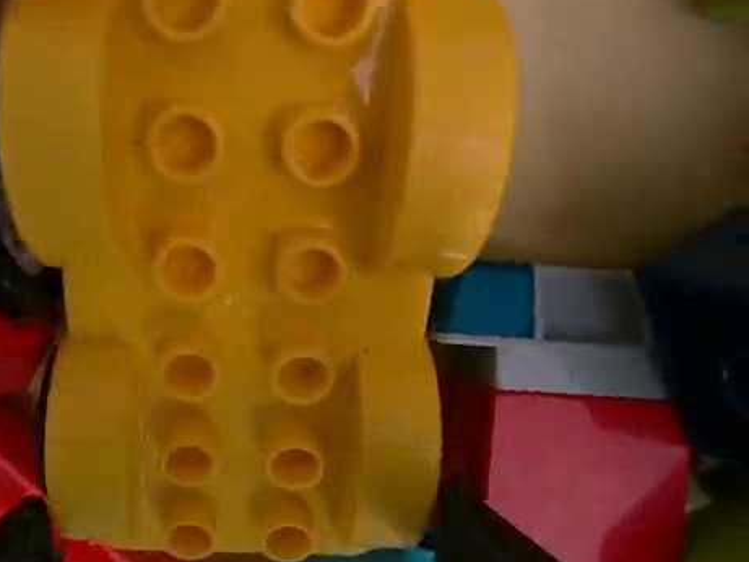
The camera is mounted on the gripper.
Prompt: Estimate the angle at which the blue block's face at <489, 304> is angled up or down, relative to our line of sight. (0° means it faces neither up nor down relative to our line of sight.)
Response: 12° up

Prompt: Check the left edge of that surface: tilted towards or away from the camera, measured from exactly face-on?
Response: towards

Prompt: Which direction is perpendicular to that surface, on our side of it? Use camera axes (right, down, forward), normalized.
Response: [0.18, -0.23, -0.96]

